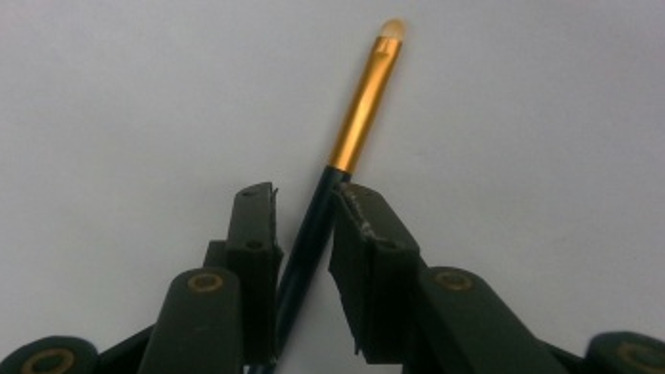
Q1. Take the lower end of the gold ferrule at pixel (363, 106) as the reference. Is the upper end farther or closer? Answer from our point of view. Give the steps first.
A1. Ends: upper (390, 37); lower (338, 169)
Axis, lower to upper (right, down, forward): [0.36, -0.93, 0.09]
Result: farther

